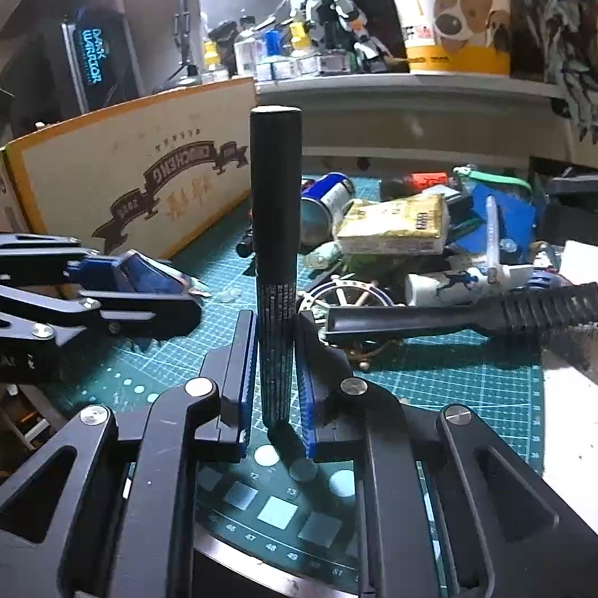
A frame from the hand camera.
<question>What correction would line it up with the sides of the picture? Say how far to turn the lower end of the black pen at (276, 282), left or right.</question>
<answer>0 degrees</answer>
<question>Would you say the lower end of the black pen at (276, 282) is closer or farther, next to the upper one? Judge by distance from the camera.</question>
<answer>Farther</answer>
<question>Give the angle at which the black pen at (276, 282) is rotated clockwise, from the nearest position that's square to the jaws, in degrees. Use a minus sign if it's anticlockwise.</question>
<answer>-1</answer>
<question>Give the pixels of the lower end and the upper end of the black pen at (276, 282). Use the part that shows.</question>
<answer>(276, 457) and (275, 105)</answer>
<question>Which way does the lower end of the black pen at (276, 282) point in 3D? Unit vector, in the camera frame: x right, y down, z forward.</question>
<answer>x=-0.03, y=0.81, z=0.58</answer>
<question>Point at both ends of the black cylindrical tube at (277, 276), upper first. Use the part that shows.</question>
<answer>(277, 105) and (276, 446)</answer>
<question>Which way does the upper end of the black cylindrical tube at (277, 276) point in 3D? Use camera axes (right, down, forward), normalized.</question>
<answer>x=0.03, y=-0.82, z=-0.57</answer>
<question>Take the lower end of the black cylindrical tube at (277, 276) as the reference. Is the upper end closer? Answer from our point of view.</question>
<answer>Yes</answer>
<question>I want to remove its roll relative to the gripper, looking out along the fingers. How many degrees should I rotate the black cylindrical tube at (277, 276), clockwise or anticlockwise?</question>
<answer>0 degrees</answer>
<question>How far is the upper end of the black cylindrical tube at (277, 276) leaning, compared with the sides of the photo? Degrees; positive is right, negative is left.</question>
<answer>0</answer>
